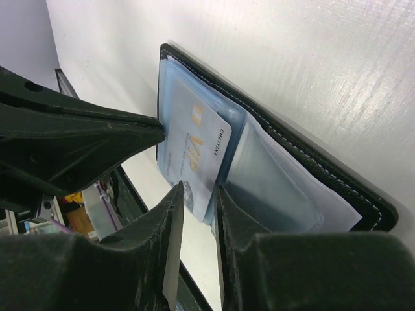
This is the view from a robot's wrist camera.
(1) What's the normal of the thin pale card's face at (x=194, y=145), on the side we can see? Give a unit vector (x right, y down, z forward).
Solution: (-0.79, 0.27, -0.54)
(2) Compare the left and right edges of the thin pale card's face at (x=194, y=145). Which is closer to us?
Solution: right
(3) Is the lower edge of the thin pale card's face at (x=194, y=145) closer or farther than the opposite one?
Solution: farther
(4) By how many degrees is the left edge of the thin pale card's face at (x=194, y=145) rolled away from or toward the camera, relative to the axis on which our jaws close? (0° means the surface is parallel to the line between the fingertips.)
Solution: 52 deg away
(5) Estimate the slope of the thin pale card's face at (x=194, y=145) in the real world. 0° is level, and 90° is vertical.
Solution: 1 deg
